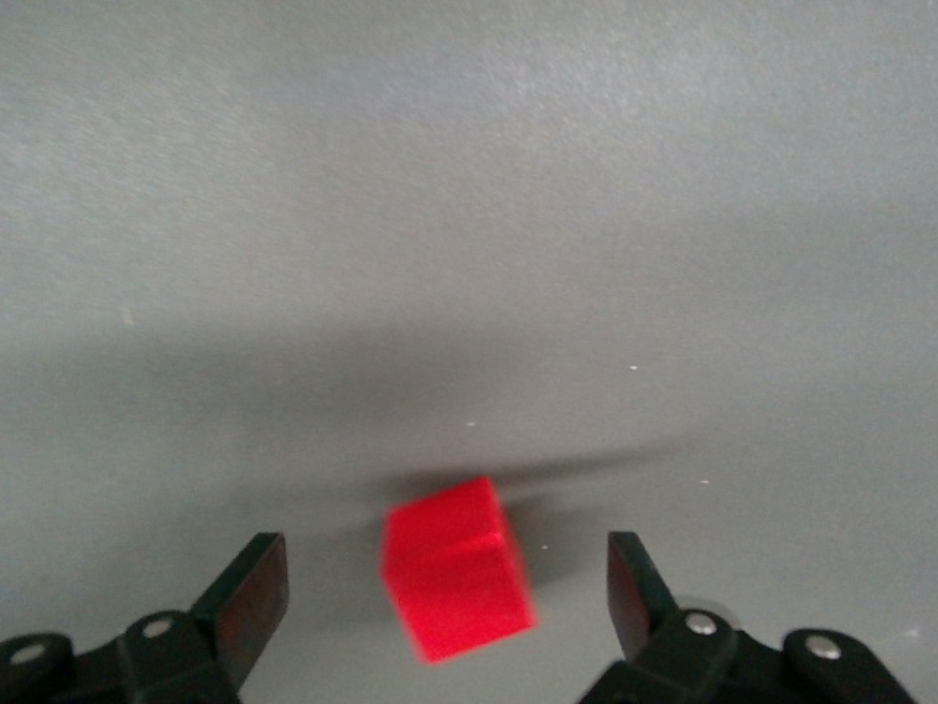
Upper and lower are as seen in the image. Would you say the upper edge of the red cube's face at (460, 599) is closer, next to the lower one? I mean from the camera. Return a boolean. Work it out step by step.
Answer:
Normal (right, down, forward): [0.02, 0.22, -0.98]
Result: true
